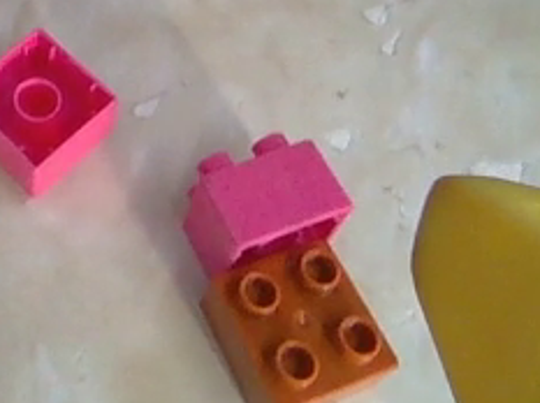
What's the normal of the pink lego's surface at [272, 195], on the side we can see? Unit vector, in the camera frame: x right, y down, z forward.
(0.19, -0.41, -0.89)
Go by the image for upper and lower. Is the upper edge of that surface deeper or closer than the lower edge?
Deeper
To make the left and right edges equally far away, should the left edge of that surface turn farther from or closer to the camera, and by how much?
Turn it 12° farther from the camera
